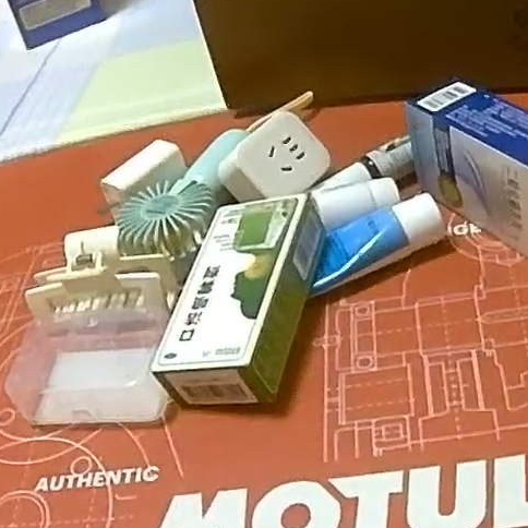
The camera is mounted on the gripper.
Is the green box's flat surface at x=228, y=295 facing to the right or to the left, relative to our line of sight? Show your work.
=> Normal (right, down, forward): [-0.40, -0.68, -0.62]
Result: To the left
